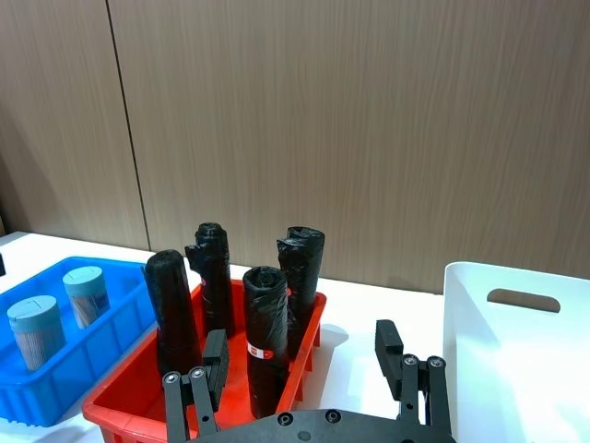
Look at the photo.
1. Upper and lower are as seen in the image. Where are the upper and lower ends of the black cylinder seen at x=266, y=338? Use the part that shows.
x=265, y=267 and x=267, y=417
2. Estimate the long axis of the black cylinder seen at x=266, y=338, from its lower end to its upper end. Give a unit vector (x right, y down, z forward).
[0.02, -0.94, -0.35]
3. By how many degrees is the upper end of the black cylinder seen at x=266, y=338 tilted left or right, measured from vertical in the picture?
0°
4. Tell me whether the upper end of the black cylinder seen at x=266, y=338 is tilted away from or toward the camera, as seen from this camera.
Toward
